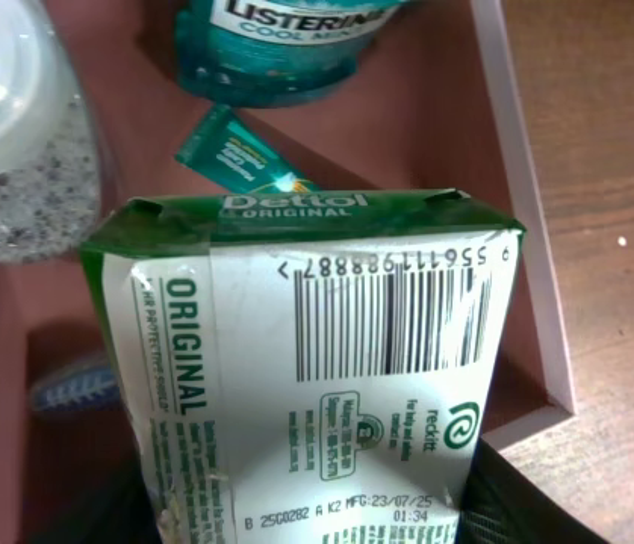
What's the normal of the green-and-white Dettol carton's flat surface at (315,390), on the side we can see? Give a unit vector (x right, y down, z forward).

[0.14, 0.36, -0.92]

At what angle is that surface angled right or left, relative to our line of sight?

Right by 10°

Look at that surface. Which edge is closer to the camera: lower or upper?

The upper edge

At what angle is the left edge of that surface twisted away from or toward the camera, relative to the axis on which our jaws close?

Toward the camera by 8°

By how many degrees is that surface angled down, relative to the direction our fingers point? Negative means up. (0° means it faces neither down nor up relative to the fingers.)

-5

